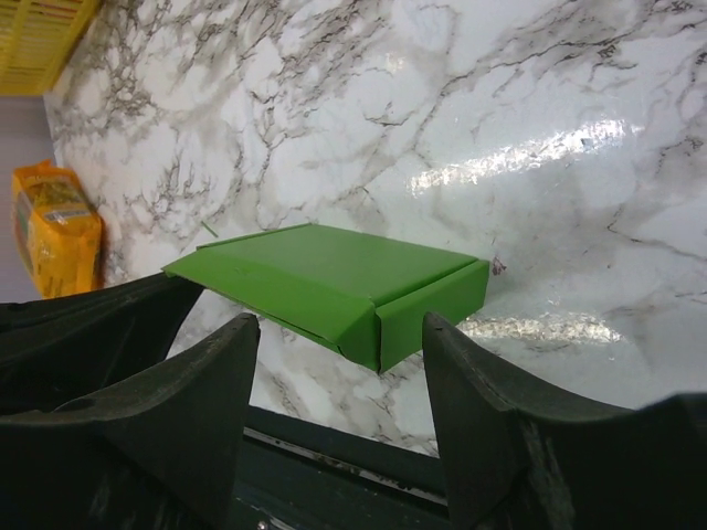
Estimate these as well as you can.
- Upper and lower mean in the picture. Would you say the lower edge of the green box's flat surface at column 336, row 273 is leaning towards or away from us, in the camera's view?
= towards
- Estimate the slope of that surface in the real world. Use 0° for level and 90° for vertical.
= 85°
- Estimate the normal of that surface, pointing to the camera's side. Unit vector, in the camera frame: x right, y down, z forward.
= [-0.02, -0.95, -0.31]
